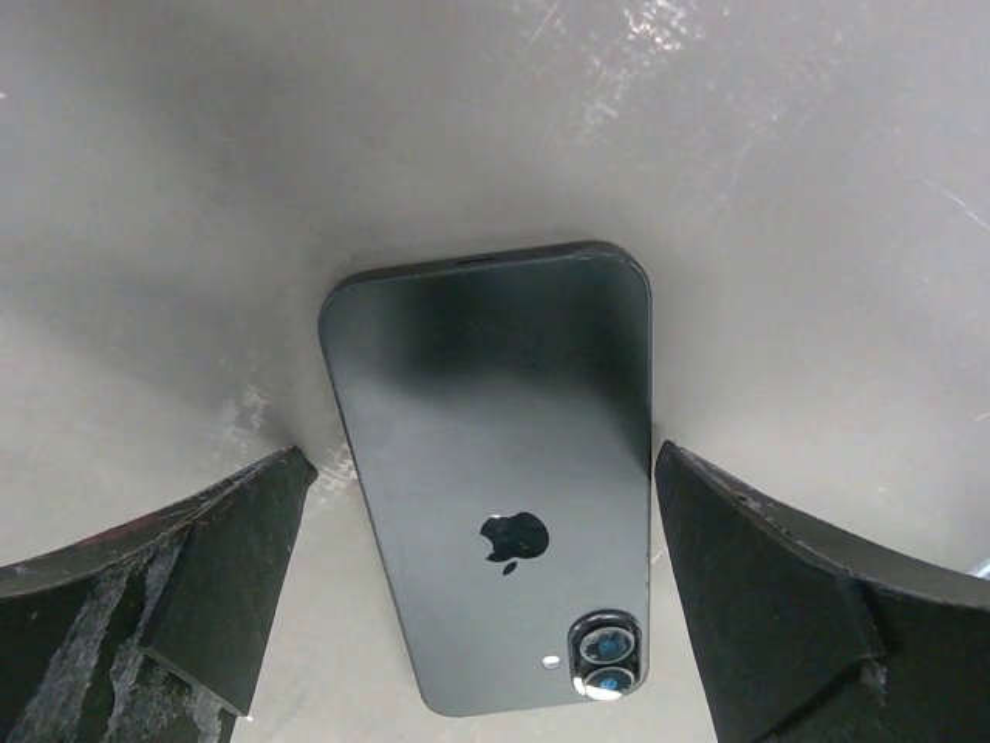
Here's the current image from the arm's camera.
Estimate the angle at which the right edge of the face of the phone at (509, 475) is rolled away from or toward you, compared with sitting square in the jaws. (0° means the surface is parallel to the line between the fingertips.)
away from me by 1°

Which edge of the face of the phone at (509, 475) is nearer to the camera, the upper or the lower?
the upper edge

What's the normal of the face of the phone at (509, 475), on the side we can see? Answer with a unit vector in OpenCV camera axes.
x=0.03, y=0.47, z=-0.88

